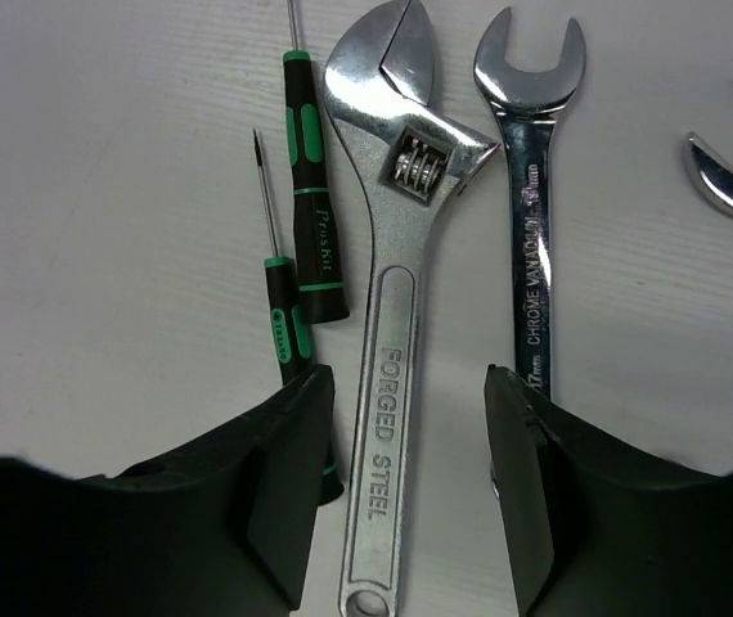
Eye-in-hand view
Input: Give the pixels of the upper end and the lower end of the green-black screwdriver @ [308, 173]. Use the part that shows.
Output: [289, 0] and [325, 322]
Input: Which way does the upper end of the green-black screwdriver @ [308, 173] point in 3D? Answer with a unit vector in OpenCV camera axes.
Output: [-0.11, -0.99, -0.06]
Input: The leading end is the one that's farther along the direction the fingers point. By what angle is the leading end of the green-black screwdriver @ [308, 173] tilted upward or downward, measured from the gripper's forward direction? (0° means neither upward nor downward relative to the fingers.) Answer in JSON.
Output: {"direction": "up", "degrees": 45}
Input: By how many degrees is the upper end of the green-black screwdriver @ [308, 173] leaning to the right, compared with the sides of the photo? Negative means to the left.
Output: -6
